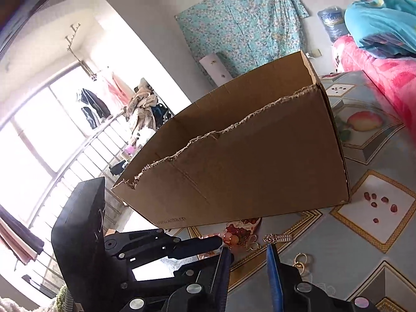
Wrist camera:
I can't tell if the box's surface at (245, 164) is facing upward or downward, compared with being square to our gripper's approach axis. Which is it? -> Downward.
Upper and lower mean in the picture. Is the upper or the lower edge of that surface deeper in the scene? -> The lower edge.
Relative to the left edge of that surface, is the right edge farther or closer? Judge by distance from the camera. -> Closer.
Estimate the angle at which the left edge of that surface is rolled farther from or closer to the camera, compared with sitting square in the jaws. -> 11° farther from the camera.
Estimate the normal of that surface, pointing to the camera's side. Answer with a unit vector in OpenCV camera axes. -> x=-0.32, y=0.64, z=-0.70
